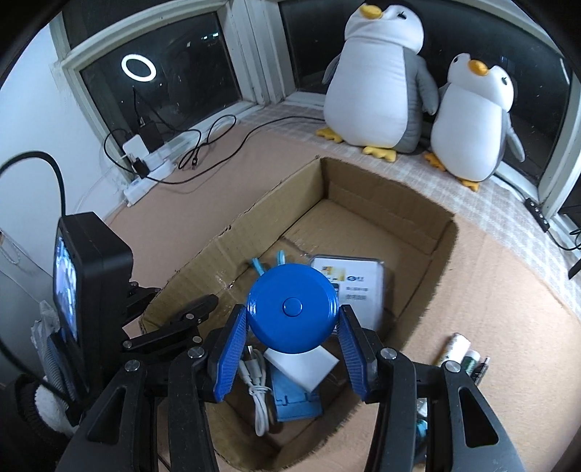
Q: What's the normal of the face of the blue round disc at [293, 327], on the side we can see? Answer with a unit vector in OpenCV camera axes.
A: [-0.08, -0.32, -0.94]
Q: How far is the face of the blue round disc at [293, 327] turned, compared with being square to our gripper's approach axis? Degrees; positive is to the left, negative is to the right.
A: 5
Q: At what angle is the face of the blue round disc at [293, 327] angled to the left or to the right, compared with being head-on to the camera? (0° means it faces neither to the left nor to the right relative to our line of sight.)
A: to the left by 4 degrees
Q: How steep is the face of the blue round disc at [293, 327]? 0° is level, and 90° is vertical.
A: 19 degrees
